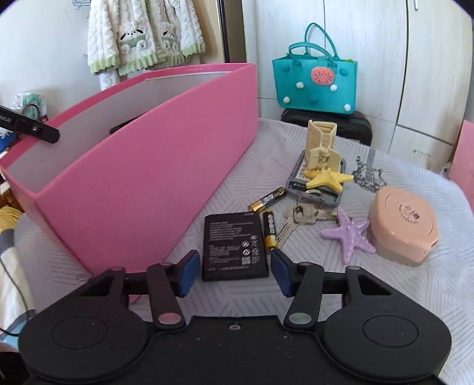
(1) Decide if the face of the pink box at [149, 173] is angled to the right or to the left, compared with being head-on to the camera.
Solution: Right
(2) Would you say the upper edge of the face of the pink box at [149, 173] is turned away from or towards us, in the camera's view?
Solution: Towards
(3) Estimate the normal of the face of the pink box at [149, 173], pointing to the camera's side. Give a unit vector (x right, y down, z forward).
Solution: x=0.92, y=0.21, z=-0.34
